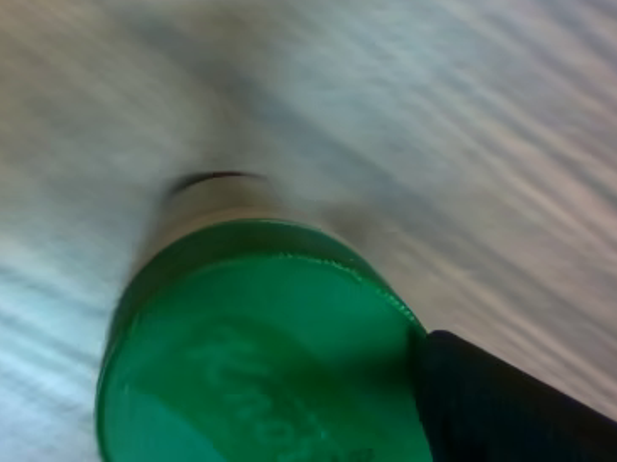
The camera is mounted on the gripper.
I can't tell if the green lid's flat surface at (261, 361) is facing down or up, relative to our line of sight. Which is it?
down
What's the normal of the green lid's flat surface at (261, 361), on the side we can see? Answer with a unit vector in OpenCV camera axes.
x=0.18, y=0.18, z=-0.97
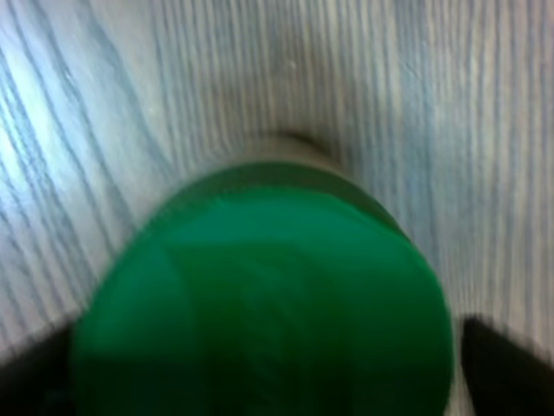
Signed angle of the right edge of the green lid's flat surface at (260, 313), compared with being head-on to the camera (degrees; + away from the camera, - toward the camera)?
0
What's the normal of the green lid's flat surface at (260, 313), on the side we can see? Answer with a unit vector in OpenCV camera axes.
x=0.03, y=0.23, z=-0.97
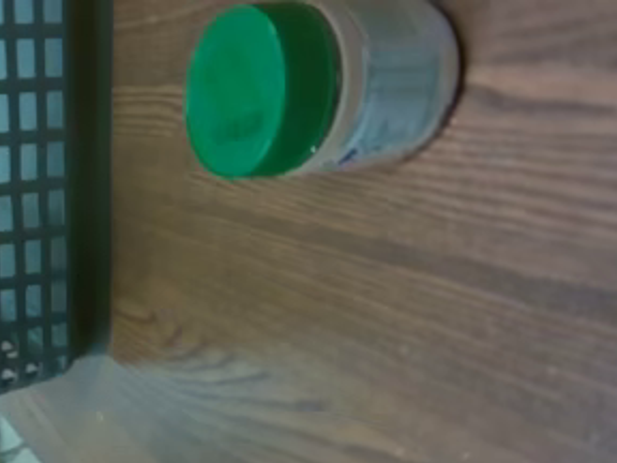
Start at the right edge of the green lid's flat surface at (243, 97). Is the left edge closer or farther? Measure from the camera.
farther
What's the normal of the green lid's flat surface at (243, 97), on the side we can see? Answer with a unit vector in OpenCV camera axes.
x=-0.68, y=0.08, z=-0.73
